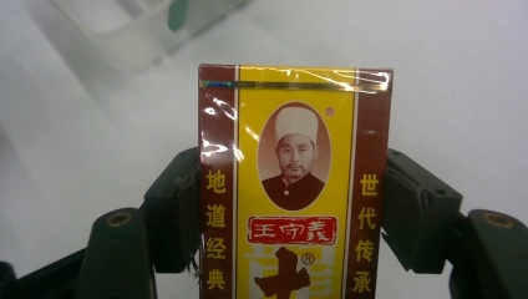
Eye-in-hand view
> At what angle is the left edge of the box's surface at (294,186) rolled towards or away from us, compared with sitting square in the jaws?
0 degrees
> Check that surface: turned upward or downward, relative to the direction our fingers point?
up
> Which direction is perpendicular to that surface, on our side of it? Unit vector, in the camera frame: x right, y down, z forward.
(0.00, 0.07, -1.00)
